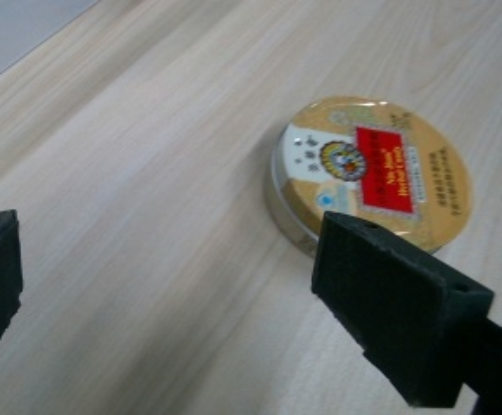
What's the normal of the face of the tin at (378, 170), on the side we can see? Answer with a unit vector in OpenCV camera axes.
[0.29, -0.45, -0.84]
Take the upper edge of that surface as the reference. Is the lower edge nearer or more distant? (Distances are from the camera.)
Nearer.
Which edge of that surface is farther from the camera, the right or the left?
Right.
